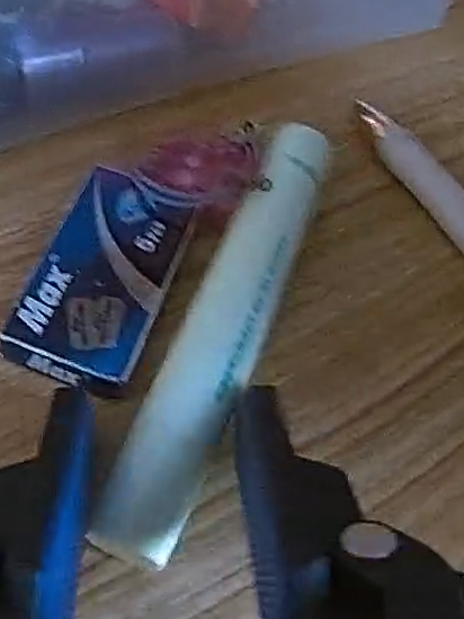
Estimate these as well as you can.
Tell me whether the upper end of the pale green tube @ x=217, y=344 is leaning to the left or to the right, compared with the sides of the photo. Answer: To the right.
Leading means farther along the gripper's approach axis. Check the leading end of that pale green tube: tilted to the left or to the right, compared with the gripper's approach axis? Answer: To the right.
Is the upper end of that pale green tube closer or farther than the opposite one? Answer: Farther.
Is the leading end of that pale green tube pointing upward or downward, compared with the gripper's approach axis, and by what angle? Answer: Upward by 38 deg.
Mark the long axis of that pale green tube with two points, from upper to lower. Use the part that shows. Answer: x=312, y=128 and x=115, y=555
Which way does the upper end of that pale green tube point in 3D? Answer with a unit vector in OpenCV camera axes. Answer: [0.36, -0.78, 0.51]
